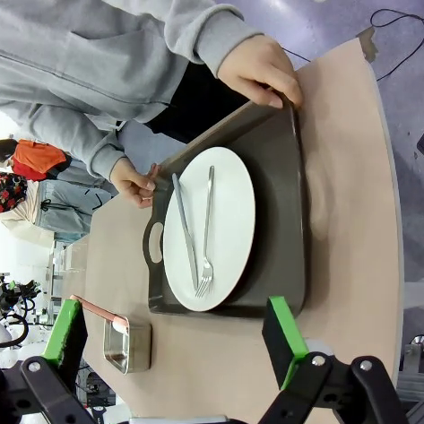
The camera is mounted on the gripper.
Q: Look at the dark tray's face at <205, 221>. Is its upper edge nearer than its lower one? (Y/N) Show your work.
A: Normal (right, down, forward): (-0.76, -0.20, -0.62)
Result: N
